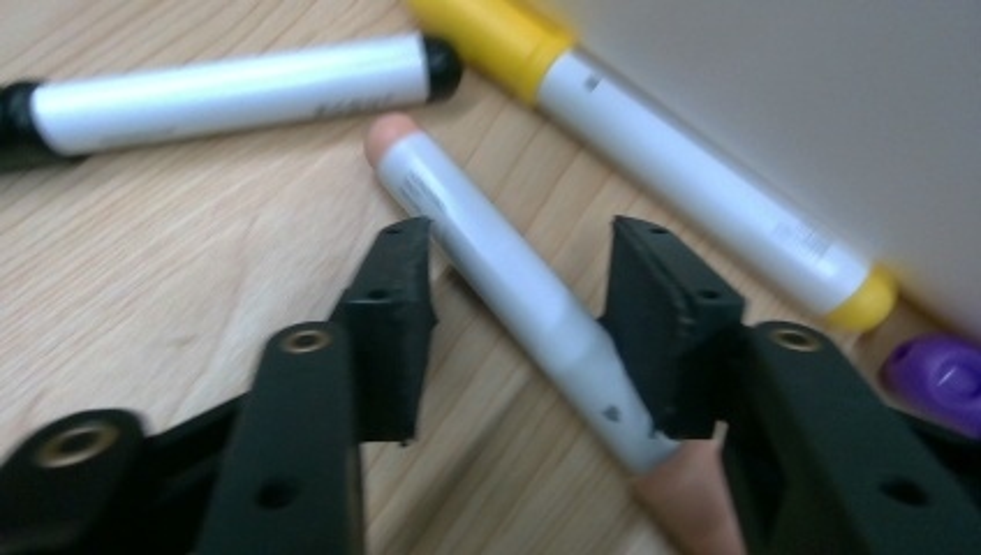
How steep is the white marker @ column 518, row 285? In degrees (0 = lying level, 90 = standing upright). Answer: 1 deg
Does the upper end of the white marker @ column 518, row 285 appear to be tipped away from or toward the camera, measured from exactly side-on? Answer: Away
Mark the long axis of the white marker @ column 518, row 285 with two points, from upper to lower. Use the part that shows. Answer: column 378, row 120 and column 663, row 457
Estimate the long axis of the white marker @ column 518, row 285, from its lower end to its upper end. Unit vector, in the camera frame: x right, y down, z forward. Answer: x=-0.62, y=-0.75, z=0.22
